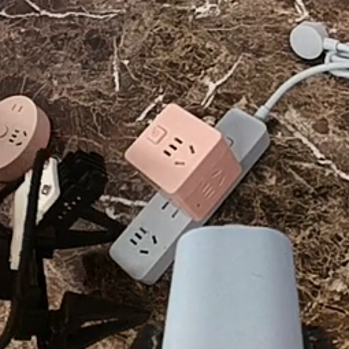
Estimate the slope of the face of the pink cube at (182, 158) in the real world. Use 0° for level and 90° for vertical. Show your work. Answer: Normal (right, down, forward): (-0.37, -0.41, -0.83)
Up: (-0.36, -0.44, -0.83)
Result: 2°.
